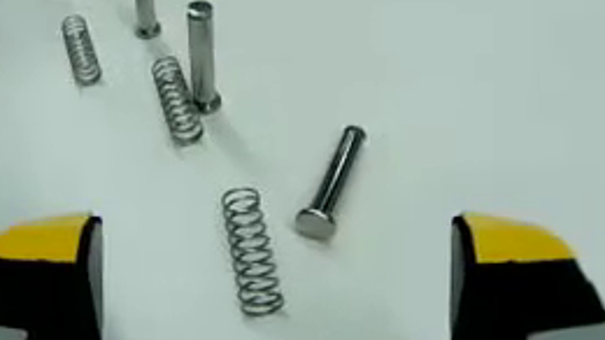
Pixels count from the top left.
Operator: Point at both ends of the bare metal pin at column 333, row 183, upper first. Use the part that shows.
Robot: column 357, row 127 and column 308, row 238
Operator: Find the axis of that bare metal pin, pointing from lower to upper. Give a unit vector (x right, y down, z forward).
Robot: (0.35, -0.67, 0.65)
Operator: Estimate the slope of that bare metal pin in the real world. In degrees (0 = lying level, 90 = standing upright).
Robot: 4 deg
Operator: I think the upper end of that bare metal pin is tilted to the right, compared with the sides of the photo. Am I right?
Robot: yes
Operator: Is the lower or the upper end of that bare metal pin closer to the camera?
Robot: the lower end
